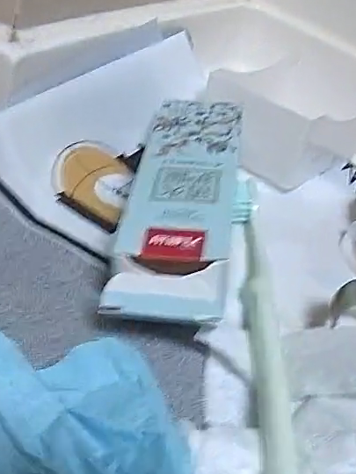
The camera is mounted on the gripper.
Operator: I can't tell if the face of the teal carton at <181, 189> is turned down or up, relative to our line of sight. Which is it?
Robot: up
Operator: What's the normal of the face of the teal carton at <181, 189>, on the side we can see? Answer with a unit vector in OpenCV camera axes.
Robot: (0.03, -0.82, -0.57)
